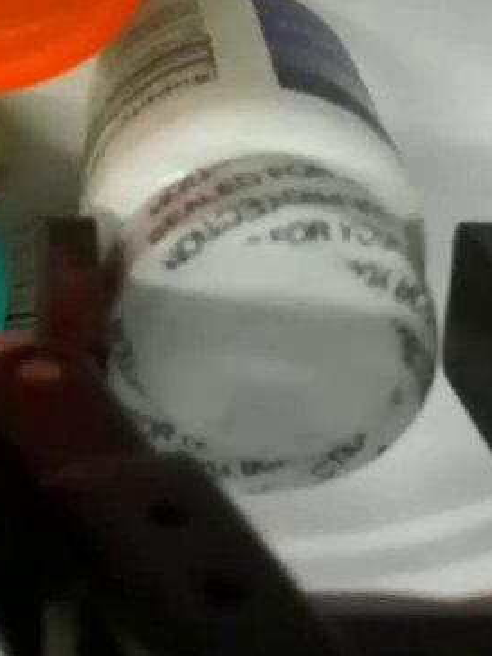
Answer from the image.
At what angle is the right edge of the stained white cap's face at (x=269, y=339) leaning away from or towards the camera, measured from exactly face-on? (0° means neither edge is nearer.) 5° away from the camera.
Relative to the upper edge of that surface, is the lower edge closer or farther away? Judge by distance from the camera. Farther away.
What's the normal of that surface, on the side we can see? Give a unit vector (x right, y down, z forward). x=0.06, y=0.46, z=-0.88
